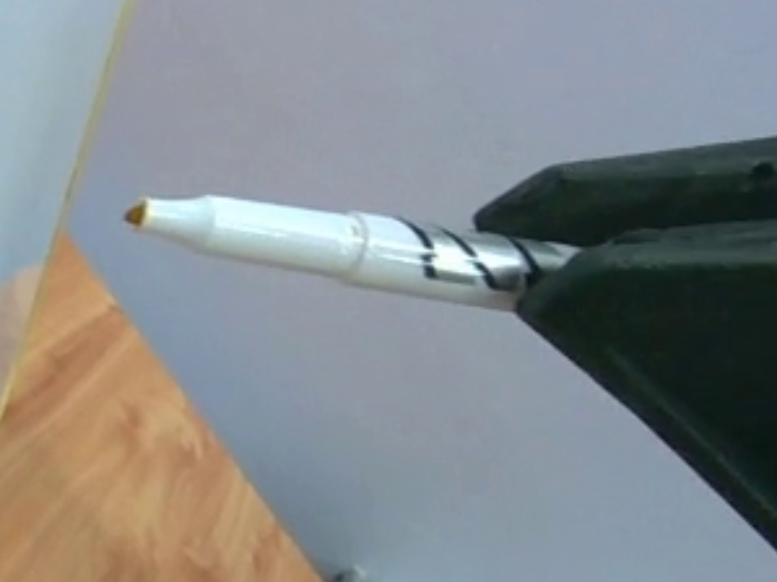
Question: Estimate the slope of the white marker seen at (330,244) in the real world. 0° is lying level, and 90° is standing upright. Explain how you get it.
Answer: Ends: right (565,285); left (127,209)
Axis, left to right (right, down, forward): x=0.84, y=0.18, z=0.50
Up: x=0.84, y=-0.53, z=-0.14
Result: 33°

